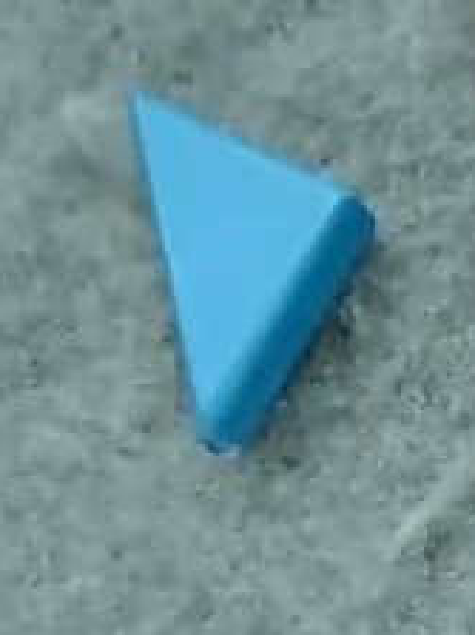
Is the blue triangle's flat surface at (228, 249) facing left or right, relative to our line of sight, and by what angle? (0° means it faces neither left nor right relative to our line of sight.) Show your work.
Normal (right, down, forward): (-0.47, -0.39, -0.79)
Result: 31 degrees left.
